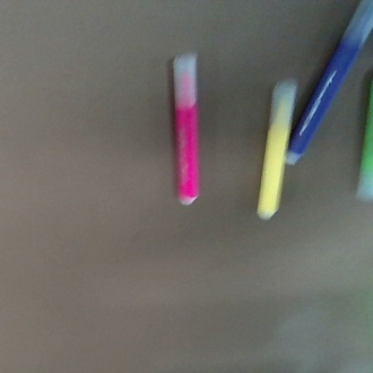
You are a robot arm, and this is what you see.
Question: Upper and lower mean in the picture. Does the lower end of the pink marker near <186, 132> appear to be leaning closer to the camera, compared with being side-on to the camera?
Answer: No

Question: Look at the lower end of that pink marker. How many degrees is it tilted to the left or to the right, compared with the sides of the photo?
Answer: Right by 1 degree

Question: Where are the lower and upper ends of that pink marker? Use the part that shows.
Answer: <188, 203> and <185, 55>

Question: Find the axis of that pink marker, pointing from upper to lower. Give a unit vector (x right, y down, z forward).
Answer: x=0.04, y=0.79, z=0.61

